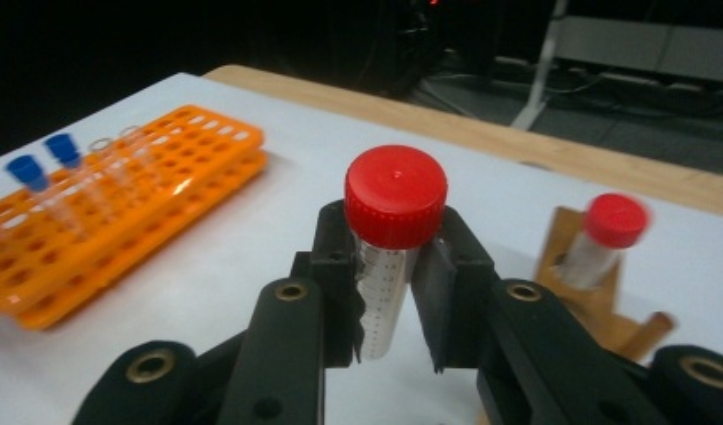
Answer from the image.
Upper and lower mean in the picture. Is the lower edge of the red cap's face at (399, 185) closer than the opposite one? Yes.
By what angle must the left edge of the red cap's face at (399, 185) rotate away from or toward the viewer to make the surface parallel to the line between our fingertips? Turn it 2° away from the viewer.
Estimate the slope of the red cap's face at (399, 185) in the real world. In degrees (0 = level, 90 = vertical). 12°.
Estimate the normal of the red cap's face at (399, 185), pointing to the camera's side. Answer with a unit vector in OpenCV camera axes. [0.07, -0.61, -0.79]
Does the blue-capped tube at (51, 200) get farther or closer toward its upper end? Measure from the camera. Closer.
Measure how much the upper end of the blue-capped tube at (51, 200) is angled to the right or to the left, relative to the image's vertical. 40° to the left.
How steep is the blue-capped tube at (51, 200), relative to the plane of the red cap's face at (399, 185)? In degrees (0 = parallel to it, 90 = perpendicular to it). 88°.
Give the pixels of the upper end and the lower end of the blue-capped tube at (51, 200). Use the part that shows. (16, 158) and (82, 238)
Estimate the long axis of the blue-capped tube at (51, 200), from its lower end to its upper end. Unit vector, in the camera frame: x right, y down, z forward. [0.10, -0.62, -0.78]
